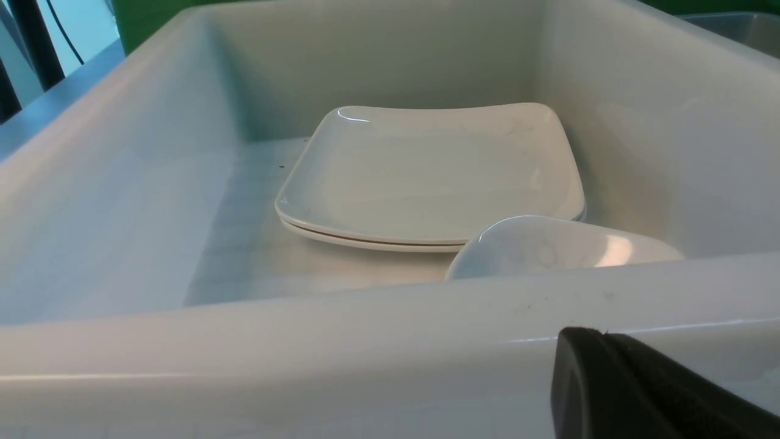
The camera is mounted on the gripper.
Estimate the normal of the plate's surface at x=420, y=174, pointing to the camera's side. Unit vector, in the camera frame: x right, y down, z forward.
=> (-0.07, -0.83, -0.56)
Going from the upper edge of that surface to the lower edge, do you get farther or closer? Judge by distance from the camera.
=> closer
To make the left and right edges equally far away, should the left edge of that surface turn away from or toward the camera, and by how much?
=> turn it toward the camera by 5°
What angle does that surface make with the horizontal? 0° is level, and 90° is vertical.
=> 3°
